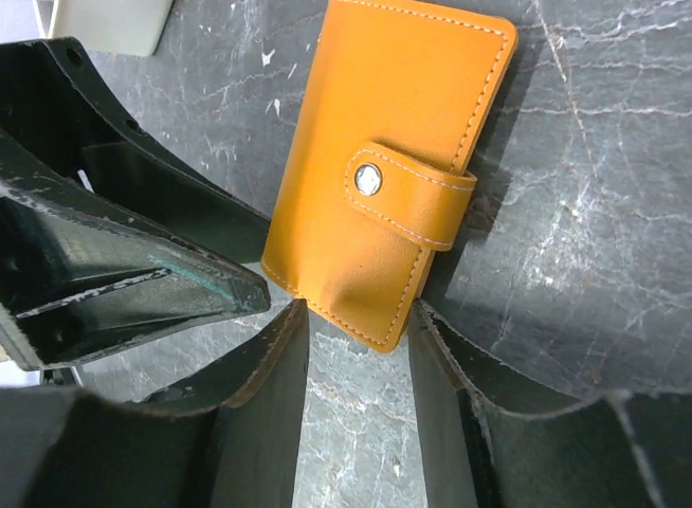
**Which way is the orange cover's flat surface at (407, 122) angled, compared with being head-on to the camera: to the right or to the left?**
To the left

